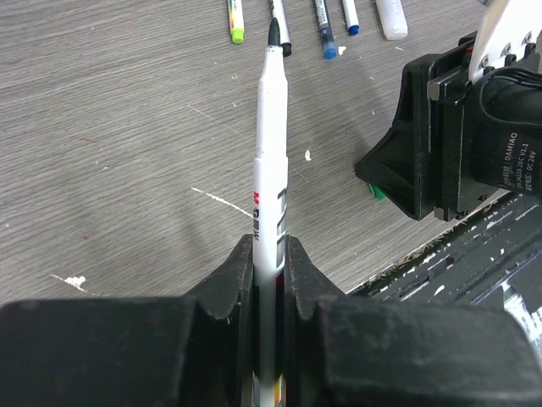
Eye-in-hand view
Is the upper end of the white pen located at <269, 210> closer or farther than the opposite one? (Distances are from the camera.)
closer
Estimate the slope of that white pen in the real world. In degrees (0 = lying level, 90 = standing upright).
21 degrees
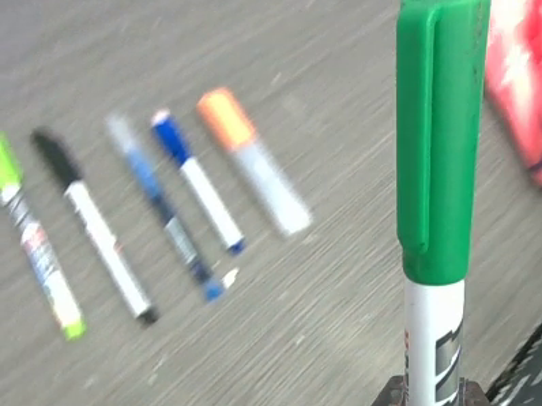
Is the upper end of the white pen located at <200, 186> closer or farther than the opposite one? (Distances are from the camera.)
farther
